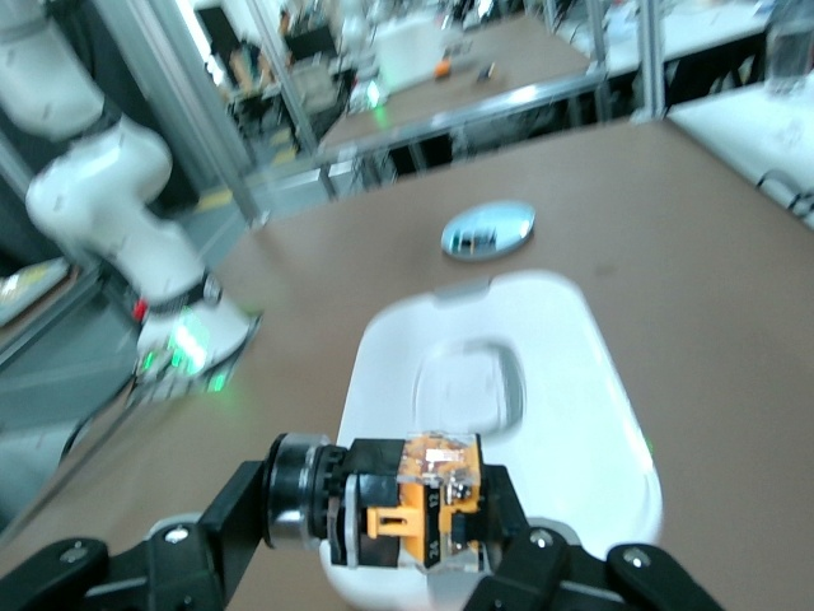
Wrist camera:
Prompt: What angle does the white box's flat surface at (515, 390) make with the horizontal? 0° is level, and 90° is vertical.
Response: 2°.

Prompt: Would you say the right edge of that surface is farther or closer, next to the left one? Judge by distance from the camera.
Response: Closer.

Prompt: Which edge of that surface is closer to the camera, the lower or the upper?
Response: Lower.

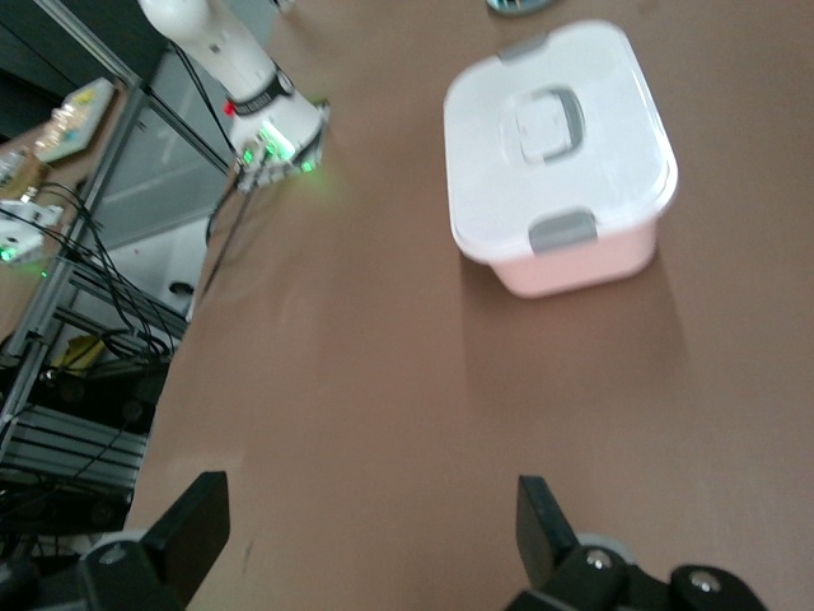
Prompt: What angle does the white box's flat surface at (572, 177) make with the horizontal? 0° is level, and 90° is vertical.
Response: 2°.

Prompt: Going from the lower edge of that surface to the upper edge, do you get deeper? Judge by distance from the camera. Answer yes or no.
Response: Yes.

